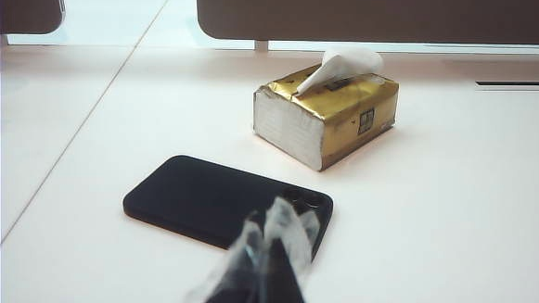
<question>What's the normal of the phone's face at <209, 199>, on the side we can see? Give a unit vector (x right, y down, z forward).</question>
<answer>(0.00, -0.82, -0.57)</answer>
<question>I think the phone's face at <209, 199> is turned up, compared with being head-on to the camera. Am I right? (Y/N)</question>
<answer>Y</answer>
